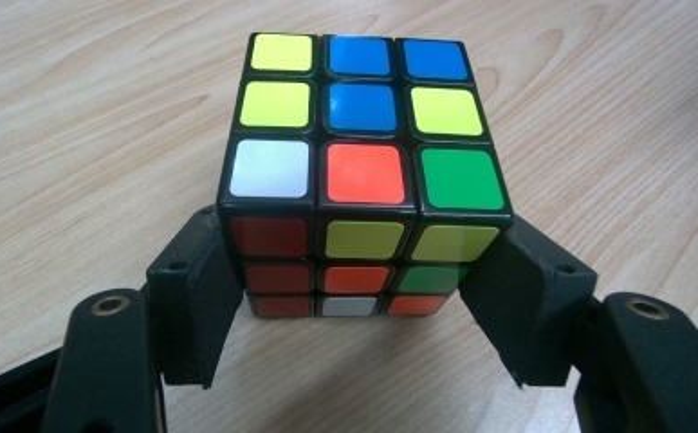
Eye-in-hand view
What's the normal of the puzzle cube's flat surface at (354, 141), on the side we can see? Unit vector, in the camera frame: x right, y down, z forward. x=0.11, y=-0.51, z=-0.86
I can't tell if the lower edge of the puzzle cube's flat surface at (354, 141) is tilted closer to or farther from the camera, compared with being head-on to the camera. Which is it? Closer.
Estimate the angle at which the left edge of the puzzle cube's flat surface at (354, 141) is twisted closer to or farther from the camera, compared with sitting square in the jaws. Closer by 2 degrees.
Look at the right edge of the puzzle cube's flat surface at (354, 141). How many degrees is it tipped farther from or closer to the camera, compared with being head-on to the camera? Farther by 9 degrees.
